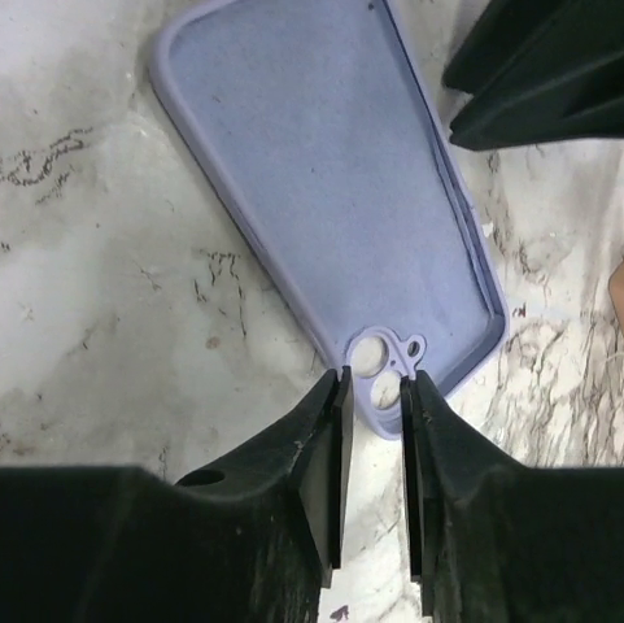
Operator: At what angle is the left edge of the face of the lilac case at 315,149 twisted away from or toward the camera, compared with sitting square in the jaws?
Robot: 36 degrees toward the camera
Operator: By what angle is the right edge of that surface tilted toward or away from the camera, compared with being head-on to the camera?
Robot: 27 degrees away from the camera
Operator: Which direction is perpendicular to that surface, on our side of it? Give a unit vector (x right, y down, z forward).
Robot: [0.44, 0.21, -0.87]
